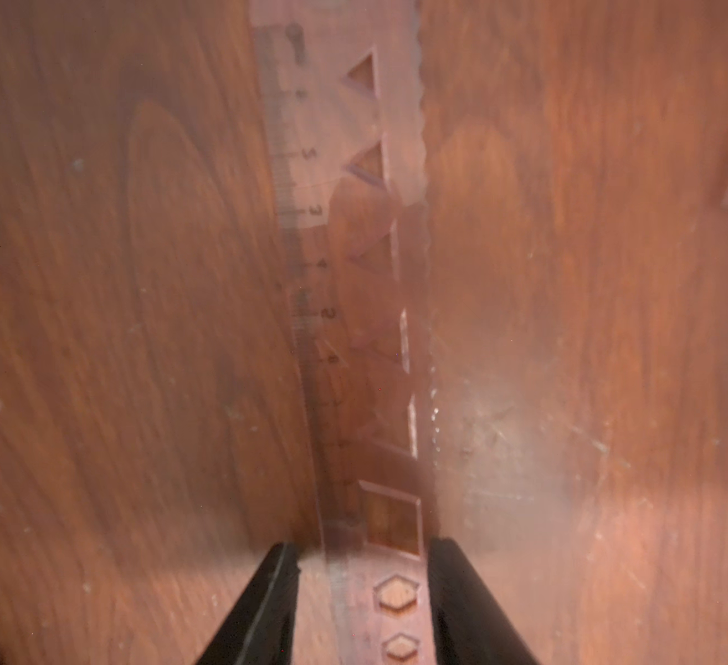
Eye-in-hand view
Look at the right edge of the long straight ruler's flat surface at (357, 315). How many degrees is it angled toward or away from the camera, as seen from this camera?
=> Toward the camera by 3°
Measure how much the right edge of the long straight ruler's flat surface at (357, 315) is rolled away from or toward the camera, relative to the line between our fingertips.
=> Toward the camera by 1°
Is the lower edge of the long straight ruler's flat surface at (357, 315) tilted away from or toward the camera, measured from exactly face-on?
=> Away from the camera
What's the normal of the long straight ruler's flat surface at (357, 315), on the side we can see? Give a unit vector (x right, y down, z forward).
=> (-0.03, 0.25, -0.97)
